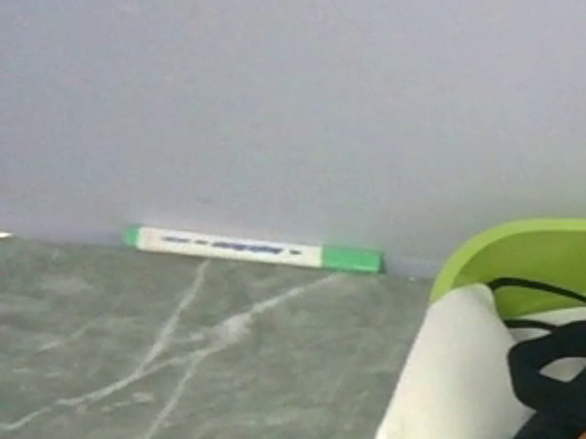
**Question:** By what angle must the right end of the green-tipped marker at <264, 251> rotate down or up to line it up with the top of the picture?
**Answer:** turn it up by 6°

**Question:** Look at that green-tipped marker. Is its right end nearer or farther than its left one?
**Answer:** nearer

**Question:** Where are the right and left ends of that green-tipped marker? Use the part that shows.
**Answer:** <385, 263> and <125, 238>

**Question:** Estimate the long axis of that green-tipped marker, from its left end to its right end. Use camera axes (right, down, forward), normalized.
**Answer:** (0.98, 0.07, -0.18)

